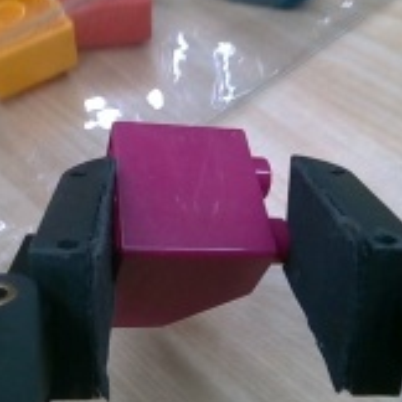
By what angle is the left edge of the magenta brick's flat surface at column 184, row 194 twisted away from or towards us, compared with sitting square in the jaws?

9° towards.

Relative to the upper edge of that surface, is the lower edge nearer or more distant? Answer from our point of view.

Nearer.

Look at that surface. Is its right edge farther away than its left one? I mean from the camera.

Yes.

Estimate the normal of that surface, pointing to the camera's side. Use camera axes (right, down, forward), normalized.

(0.23, -0.58, -0.78)

